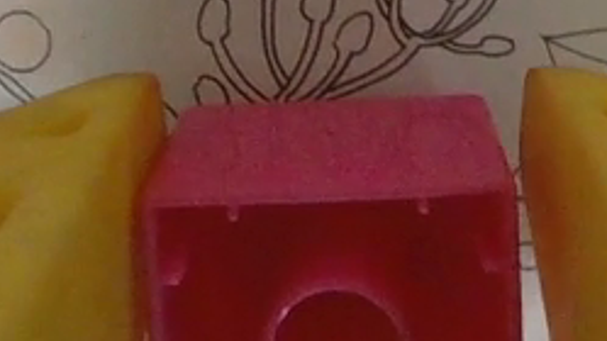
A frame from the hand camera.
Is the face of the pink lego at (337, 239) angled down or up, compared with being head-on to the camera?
down
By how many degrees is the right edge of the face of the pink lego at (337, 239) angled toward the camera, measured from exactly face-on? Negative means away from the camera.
1
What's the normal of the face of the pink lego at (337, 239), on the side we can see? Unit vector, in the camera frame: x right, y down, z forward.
(-0.05, 0.43, -0.90)
